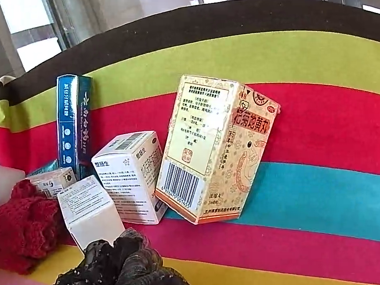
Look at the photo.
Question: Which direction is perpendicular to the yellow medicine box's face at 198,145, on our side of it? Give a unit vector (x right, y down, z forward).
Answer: (-0.65, -0.13, -0.75)

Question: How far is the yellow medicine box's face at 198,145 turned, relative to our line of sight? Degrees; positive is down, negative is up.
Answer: -10

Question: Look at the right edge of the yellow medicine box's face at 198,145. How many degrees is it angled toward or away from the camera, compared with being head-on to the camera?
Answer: 39 degrees toward

